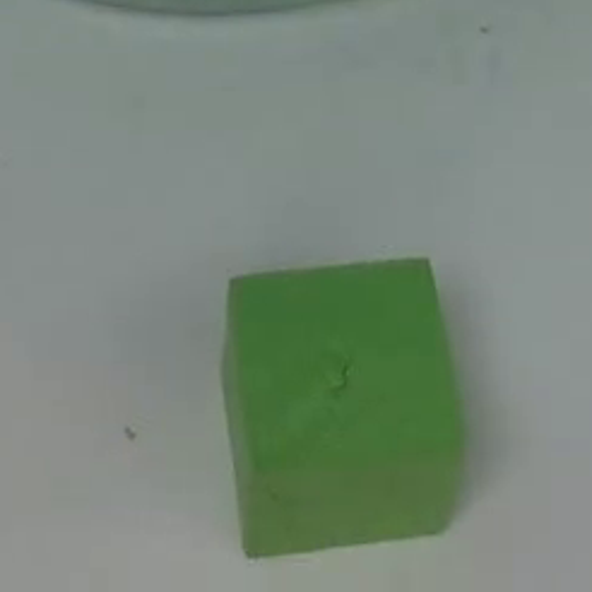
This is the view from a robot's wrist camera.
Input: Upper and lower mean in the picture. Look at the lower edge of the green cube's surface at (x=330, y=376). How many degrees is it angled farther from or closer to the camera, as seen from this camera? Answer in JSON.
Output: {"direction": "closer", "degrees": 28}
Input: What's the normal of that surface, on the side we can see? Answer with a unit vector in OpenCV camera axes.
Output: [0.05, -0.49, -0.87]
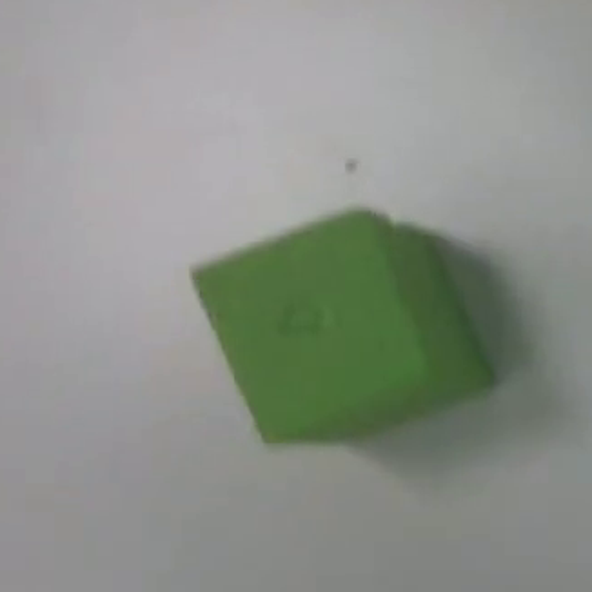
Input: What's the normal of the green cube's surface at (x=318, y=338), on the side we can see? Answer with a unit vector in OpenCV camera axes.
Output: [-0.40, -0.10, -0.91]
